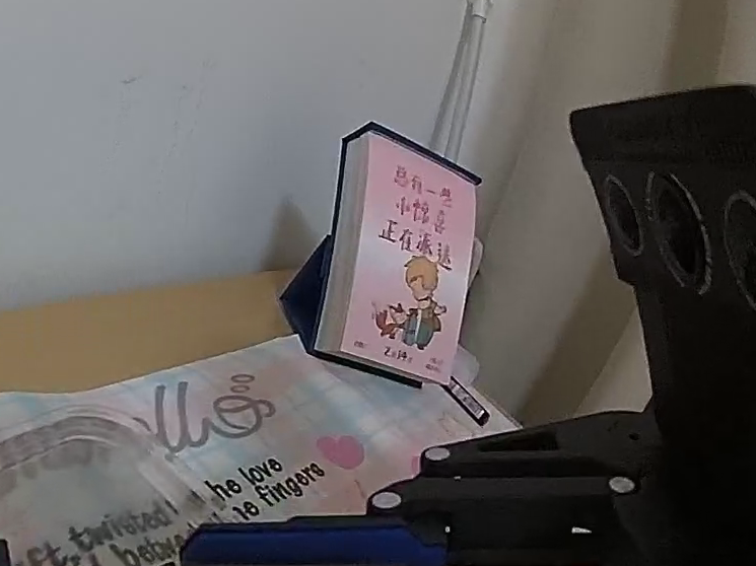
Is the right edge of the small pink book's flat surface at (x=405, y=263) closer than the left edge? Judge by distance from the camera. Nope.
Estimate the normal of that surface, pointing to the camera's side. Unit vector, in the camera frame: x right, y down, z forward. [0.55, 0.01, -0.84]
